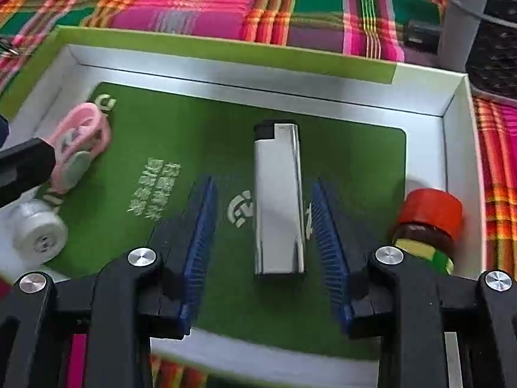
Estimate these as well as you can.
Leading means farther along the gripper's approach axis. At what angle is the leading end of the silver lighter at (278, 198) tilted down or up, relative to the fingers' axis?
up by 37 degrees
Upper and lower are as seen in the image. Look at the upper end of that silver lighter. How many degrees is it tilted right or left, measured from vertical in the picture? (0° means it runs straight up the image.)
left by 2 degrees
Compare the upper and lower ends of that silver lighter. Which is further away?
the upper end
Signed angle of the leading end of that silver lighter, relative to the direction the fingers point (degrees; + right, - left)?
-1
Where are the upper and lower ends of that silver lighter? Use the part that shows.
(274, 121) and (280, 275)
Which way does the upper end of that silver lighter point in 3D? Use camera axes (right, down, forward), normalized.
x=-0.01, y=-0.92, z=0.39
